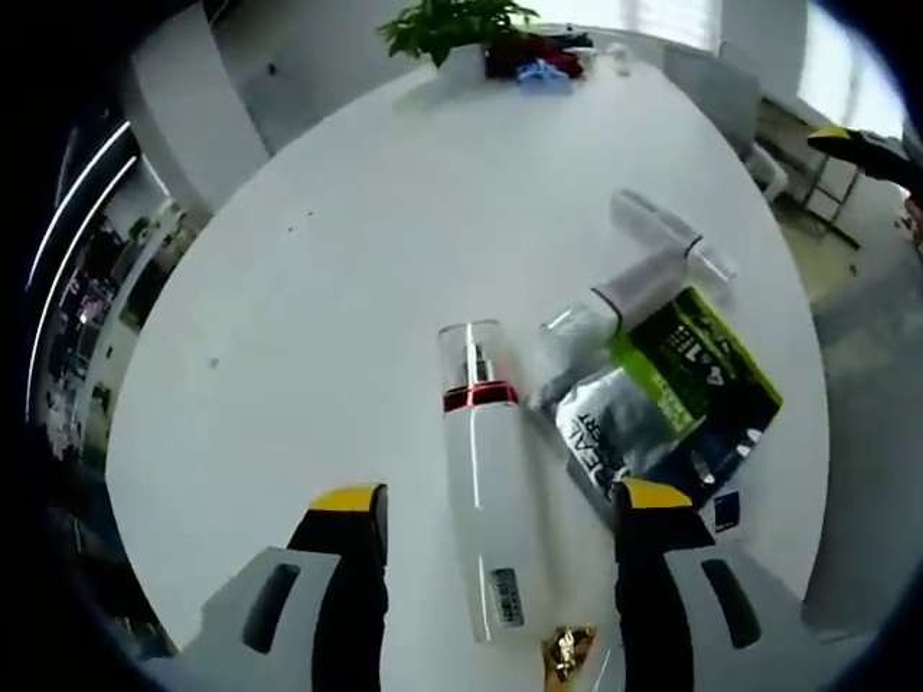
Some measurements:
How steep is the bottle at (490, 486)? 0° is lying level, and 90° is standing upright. 3 degrees
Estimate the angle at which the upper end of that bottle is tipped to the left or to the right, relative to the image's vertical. Left by 9 degrees
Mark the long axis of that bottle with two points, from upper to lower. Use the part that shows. (466, 323) and (517, 644)
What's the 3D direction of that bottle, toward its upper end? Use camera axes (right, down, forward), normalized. (-0.11, -0.88, 0.46)
